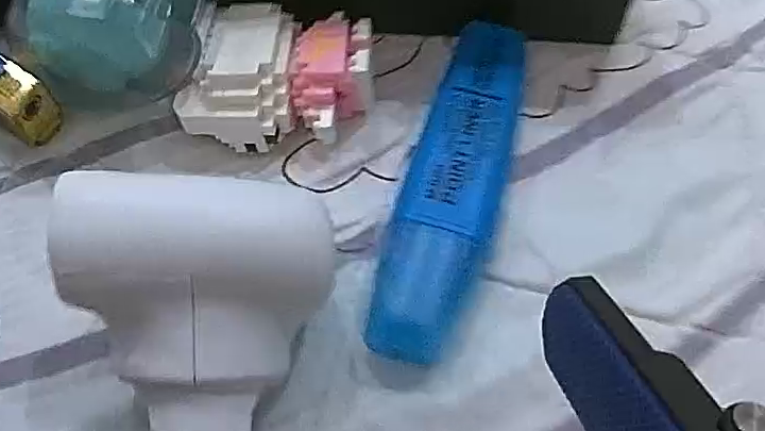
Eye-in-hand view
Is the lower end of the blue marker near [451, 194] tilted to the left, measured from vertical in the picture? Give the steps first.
Ends: lower [397, 360]; upper [495, 25]
Result: yes
